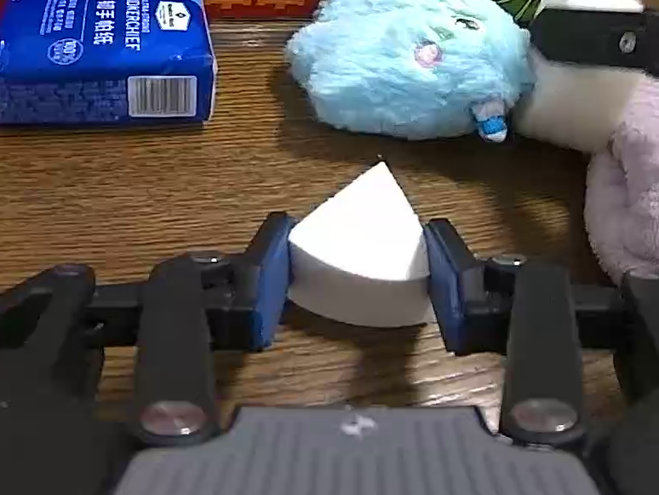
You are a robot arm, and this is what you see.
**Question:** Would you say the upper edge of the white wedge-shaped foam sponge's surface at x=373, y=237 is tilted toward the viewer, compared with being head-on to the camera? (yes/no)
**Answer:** No.

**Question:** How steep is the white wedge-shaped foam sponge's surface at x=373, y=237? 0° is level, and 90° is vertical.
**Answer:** 4 deg.

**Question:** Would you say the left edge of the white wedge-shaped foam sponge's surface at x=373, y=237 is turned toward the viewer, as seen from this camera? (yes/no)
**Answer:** Yes.

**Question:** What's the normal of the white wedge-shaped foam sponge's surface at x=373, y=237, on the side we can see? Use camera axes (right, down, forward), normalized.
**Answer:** (0.11, -0.67, -0.73)

